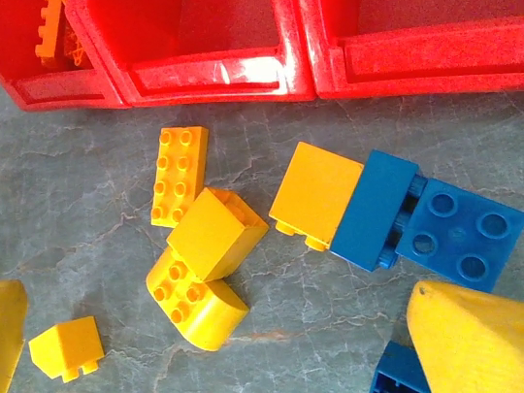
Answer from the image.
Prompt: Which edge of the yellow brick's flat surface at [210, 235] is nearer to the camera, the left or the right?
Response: The right edge.

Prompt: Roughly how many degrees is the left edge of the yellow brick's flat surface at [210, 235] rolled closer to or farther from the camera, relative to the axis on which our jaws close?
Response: Farther from the camera by 29°.

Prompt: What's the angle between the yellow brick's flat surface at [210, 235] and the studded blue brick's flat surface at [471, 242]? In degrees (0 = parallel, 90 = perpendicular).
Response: 2°.

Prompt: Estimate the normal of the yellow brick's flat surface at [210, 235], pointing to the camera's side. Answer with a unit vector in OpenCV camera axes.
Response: [-0.39, -0.07, -0.92]

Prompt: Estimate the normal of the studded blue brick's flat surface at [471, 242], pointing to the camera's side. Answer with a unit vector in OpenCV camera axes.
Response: [-0.41, -0.09, -0.91]

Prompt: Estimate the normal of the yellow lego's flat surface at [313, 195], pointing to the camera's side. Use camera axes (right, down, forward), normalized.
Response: [-0.40, -0.06, -0.91]

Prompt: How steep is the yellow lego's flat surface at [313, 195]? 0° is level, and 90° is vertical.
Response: 1°.

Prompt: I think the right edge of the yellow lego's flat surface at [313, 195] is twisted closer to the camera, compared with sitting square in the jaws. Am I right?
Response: Yes.

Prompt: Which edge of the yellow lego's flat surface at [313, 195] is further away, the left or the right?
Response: The left edge.

